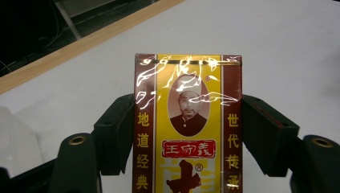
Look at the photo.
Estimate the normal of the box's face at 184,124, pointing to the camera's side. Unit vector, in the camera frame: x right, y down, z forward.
x=-0.01, y=-0.11, z=-0.99

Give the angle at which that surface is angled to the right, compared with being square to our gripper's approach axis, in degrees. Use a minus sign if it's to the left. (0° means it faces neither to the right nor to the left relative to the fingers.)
0

